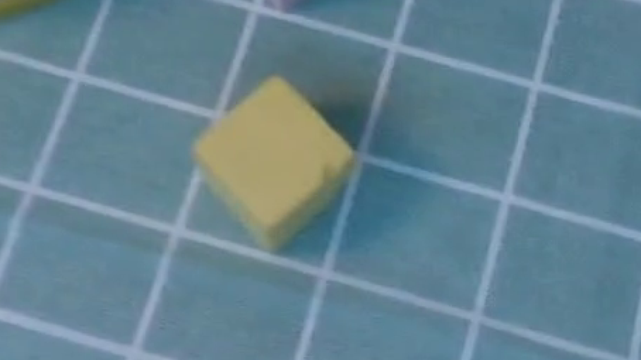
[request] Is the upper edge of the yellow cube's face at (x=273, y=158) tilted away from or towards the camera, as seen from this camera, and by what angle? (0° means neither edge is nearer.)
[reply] Away by 16°
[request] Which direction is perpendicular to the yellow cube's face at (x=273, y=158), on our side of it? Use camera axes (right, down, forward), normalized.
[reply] [0.01, -0.27, -0.96]
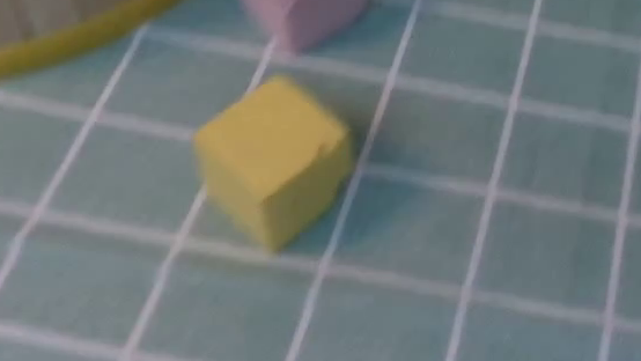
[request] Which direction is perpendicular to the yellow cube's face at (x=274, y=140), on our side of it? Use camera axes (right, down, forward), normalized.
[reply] [-0.07, -0.51, -0.86]
